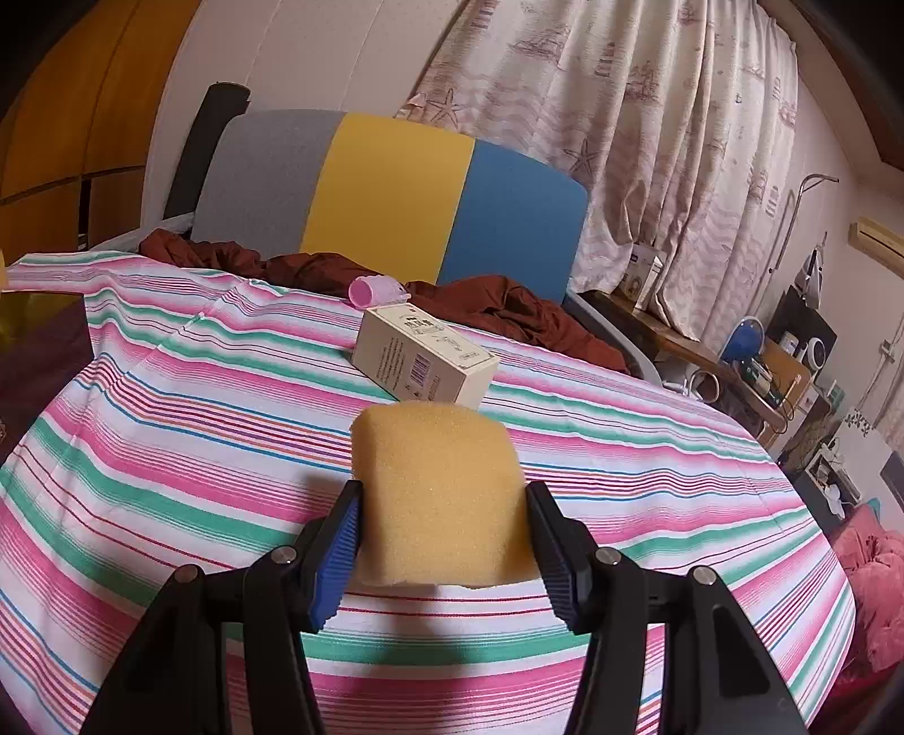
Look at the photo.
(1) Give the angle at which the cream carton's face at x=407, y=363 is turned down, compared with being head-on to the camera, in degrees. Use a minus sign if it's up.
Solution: 15
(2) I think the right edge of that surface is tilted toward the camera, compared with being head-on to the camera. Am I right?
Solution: yes
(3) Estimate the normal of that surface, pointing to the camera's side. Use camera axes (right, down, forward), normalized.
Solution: (-0.53, 0.21, -0.82)
